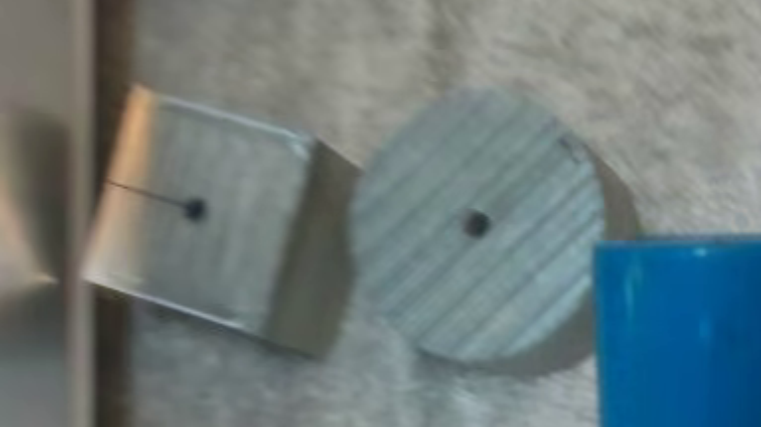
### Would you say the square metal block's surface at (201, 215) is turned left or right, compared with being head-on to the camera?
Left.

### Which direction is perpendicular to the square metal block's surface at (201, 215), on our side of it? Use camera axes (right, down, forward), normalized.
x=-0.43, y=-0.19, z=-0.88

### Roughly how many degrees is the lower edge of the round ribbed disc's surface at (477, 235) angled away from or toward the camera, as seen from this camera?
10° toward.

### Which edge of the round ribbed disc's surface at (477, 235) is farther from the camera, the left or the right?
Left.

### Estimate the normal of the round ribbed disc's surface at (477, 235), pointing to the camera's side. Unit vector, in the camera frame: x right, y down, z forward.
x=-0.44, y=-0.18, z=-0.88

